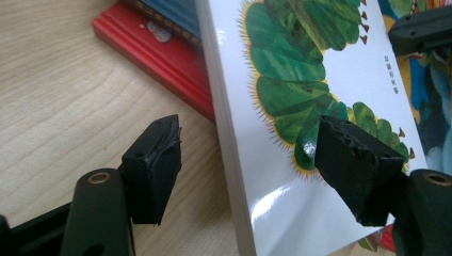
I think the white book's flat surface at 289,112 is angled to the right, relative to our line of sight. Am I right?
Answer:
Yep
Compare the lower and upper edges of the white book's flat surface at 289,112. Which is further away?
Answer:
The upper edge
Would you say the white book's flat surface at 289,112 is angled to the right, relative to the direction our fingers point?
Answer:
Yep
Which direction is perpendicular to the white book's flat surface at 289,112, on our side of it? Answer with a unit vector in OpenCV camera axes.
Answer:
[0.40, -0.19, -0.90]
